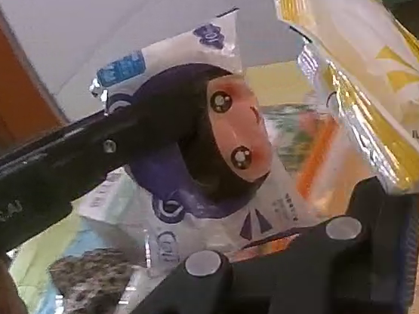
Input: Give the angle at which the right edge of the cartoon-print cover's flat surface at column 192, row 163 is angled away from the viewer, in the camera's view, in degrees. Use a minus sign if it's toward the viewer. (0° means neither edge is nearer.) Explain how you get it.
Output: Normal (right, down, forward): [-0.04, 0.00, -1.00]
Result: -5
